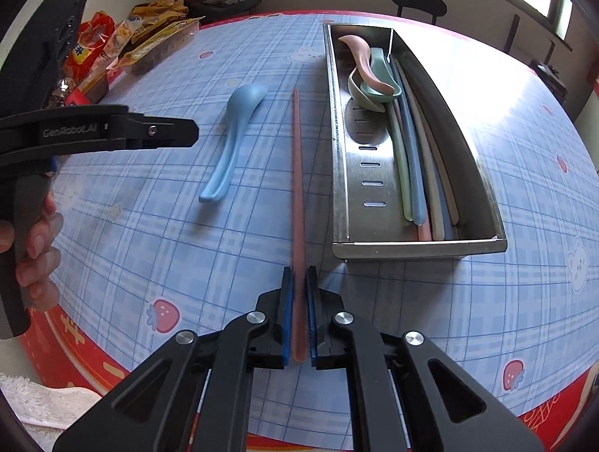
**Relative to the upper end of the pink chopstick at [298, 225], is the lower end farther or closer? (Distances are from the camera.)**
closer

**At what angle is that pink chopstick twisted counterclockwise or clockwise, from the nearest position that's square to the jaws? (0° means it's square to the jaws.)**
1° counterclockwise

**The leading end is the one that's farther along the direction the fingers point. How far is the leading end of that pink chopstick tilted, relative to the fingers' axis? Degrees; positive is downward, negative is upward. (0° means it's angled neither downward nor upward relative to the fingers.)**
-48

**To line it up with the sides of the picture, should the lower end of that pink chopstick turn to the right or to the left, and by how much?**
turn it 1° to the left

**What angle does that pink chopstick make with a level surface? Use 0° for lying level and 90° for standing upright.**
2°

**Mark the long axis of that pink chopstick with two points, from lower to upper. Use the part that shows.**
[301, 362] and [295, 88]

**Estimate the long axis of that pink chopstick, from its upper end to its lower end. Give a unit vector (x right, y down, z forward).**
(0.02, 0.91, -0.41)

